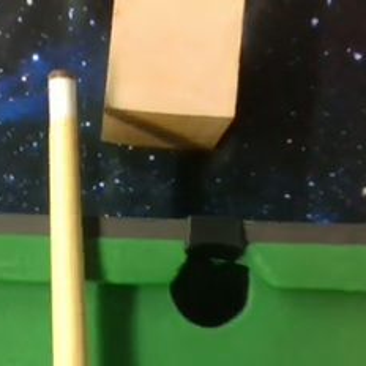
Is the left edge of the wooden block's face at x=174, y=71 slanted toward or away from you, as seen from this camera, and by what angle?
6 deg toward
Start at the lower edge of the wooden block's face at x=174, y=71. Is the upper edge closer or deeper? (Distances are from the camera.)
deeper
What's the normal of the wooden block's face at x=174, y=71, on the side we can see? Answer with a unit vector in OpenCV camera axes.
[0.12, -0.20, -0.97]
